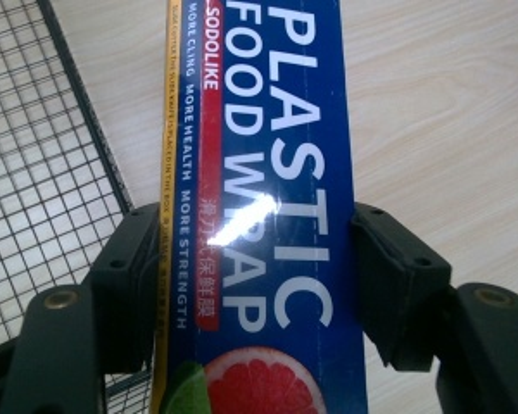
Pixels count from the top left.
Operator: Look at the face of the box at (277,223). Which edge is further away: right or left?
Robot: right
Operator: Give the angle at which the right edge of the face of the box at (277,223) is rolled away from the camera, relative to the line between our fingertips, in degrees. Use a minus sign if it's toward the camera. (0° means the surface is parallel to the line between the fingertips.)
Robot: 10
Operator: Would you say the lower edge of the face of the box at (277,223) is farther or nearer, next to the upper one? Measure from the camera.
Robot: nearer
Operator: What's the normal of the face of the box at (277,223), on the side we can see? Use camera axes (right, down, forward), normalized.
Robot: [0.28, -0.26, -0.93]
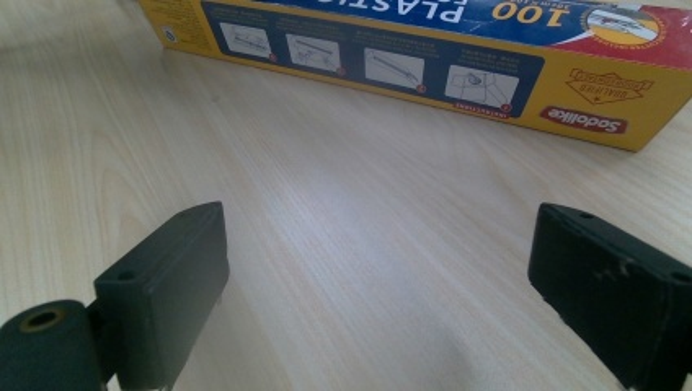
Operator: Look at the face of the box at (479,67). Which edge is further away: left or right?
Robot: left
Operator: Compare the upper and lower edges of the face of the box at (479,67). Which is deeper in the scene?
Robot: lower
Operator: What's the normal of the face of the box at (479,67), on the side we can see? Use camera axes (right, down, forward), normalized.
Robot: [-0.40, 0.75, -0.52]
